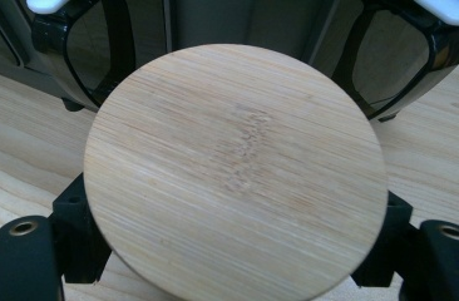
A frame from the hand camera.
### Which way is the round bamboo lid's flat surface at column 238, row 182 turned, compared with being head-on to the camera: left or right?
Right

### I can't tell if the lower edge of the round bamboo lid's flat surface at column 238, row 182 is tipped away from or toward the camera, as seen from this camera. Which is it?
Toward the camera

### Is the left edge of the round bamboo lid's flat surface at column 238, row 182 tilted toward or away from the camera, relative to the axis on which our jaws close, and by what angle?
Away from the camera by 2°

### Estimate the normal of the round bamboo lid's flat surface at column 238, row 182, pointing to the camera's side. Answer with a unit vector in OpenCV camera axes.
x=0.10, y=-0.38, z=-0.92

